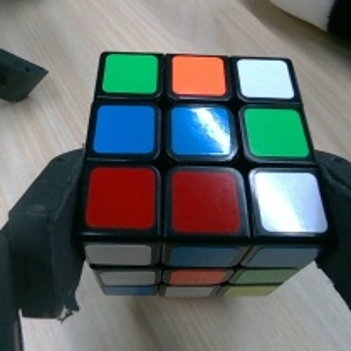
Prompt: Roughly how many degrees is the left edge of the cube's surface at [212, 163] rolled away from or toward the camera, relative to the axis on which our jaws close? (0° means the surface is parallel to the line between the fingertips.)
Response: Toward by 1 deg

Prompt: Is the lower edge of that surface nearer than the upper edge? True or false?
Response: True

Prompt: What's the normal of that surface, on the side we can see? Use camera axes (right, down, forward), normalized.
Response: x=0.05, y=-0.46, z=-0.89

